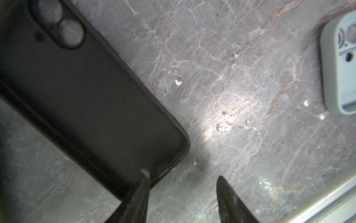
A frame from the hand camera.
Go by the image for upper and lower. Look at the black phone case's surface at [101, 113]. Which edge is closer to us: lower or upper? upper
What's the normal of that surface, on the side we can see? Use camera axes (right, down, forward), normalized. (0.06, 0.15, -0.99)
